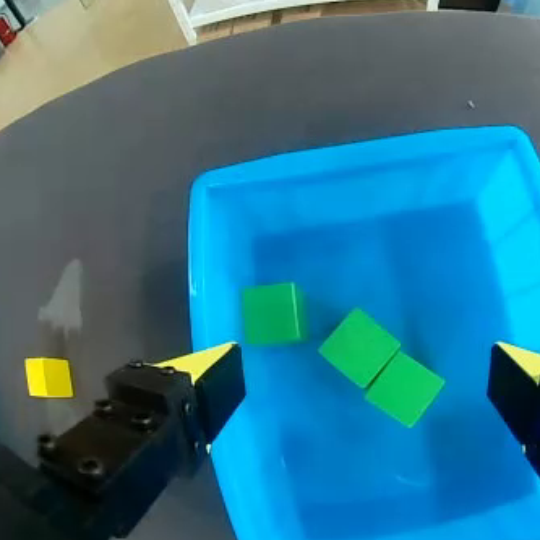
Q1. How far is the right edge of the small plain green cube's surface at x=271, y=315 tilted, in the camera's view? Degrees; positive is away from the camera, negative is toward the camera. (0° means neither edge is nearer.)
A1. -18

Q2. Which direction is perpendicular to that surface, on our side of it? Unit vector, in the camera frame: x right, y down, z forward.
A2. [-0.31, -0.10, -0.94]

